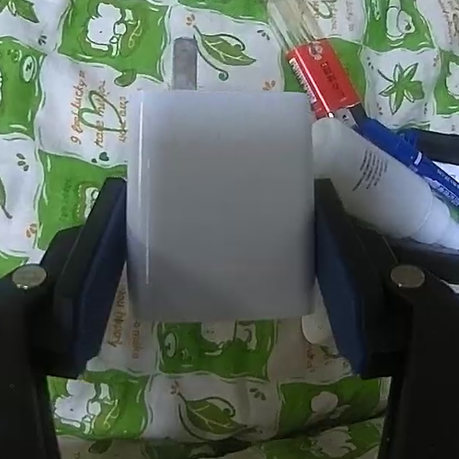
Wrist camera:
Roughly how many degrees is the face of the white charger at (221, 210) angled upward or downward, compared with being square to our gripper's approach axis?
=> Upward by 25 degrees.
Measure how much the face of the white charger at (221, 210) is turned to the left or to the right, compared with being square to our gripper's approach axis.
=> To the right by 4 degrees.
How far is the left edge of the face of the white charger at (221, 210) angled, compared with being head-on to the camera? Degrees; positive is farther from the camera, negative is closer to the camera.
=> -5
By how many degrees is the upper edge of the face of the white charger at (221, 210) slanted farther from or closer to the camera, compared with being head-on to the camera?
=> Closer to the camera by 8 degrees.
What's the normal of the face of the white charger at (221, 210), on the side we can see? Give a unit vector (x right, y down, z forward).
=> [0.10, 0.18, -0.98]
